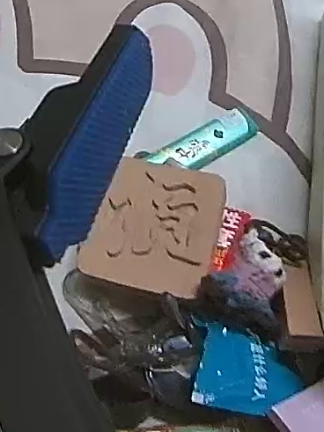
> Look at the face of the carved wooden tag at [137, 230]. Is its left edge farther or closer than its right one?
farther
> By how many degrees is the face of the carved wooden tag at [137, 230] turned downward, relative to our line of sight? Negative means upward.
-25
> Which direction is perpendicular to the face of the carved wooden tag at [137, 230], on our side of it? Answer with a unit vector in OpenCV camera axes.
x=-0.10, y=-0.45, z=-0.89
